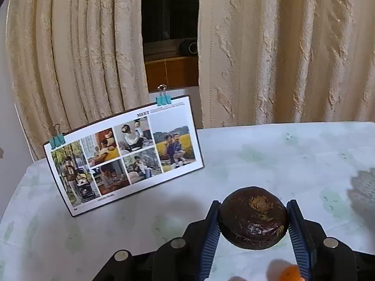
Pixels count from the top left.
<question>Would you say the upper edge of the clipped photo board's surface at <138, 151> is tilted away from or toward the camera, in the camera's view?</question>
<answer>Toward</answer>
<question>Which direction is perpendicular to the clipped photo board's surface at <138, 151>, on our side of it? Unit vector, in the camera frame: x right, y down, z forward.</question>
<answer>x=0.29, y=0.16, z=-0.94</answer>
